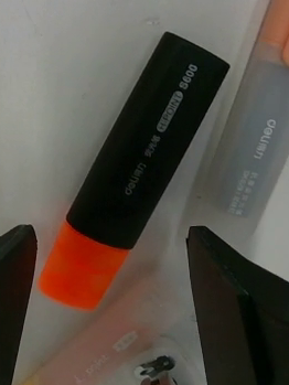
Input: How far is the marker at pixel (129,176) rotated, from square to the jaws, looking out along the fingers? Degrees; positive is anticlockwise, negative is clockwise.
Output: -32
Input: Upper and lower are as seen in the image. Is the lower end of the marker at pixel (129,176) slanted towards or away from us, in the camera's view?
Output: away
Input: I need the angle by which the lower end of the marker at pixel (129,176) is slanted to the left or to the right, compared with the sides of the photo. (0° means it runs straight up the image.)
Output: 28° left
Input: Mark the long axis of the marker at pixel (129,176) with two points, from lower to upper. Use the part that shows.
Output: (61,303) and (200,47)
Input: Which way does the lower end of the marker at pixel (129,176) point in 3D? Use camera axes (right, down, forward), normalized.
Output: (-0.47, 0.84, 0.28)
